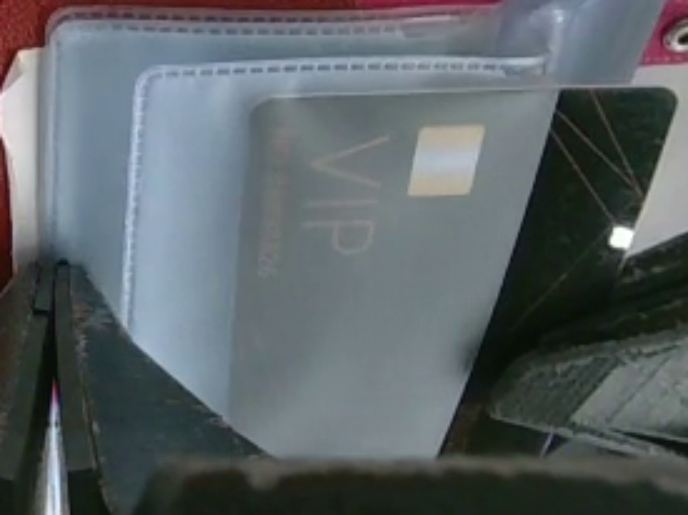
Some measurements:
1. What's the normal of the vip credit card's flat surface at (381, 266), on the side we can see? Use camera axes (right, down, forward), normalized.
(0.04, 0.49, -0.87)
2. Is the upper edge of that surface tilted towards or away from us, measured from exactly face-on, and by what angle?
Towards us by 30 degrees
